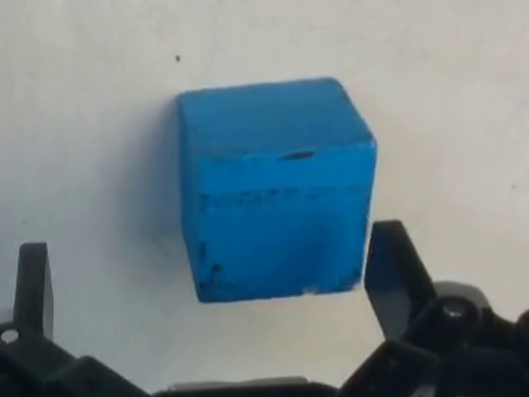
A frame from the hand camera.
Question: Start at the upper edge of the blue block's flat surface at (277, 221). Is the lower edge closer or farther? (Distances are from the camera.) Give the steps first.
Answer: Normal (right, down, forward): [0.12, 0.43, -0.89]
Result: farther

